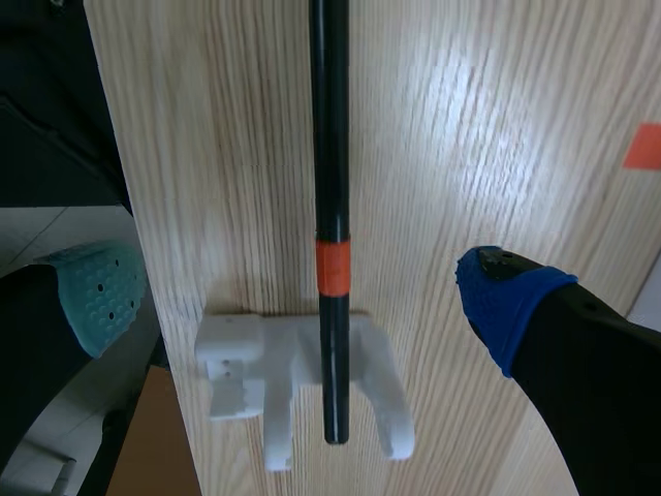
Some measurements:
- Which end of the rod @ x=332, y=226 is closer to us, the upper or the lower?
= the upper end
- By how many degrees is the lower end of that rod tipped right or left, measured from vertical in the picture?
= 1 deg right
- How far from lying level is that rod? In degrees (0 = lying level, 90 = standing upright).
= 6 deg
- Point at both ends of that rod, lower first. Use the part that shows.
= x=338, y=443 and x=327, y=0
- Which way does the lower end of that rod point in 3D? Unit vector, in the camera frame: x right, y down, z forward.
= x=0.03, y=0.90, z=0.44
